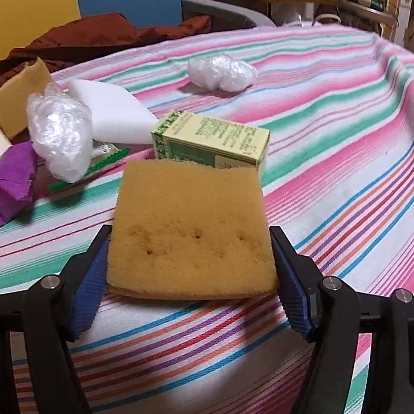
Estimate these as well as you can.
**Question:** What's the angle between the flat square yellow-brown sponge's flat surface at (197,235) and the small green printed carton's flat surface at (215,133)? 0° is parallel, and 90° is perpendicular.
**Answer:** 12 deg.

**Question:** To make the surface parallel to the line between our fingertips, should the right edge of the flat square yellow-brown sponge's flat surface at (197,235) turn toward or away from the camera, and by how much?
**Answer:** Turn it 2 deg away from the camera.

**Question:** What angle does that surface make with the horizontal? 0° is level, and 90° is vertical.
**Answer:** 14 deg.

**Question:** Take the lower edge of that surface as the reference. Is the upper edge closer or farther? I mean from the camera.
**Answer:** Farther.

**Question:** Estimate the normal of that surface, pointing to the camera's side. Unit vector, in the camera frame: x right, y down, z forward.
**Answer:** [0.03, -0.41, -0.91]

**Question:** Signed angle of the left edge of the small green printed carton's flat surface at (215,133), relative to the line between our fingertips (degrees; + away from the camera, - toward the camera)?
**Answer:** 4

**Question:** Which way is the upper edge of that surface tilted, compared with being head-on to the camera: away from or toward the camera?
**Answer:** Away.

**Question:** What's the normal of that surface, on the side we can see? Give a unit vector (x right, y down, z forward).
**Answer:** [-0.02, -0.58, -0.81]

